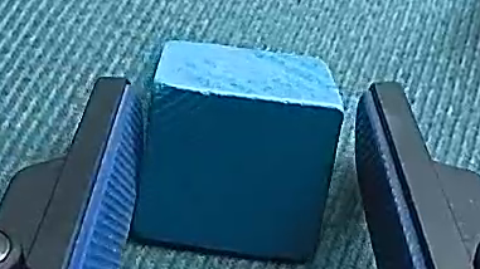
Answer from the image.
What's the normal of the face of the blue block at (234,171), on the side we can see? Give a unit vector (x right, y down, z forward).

(0.01, 0.39, -0.92)

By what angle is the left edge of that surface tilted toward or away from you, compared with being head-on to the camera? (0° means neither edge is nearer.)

0°

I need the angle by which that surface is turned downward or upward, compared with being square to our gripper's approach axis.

up by 10°

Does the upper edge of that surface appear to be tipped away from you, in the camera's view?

no

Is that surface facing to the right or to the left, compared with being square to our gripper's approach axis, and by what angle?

0°

